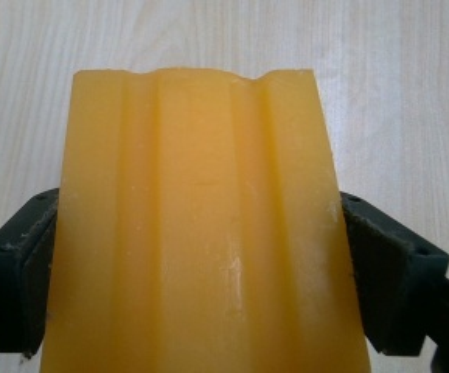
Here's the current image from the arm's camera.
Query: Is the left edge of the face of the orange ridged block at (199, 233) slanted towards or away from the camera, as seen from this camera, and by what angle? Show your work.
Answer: Normal (right, down, forward): [0.16, -0.26, -0.95]
Result: Towards by 5°
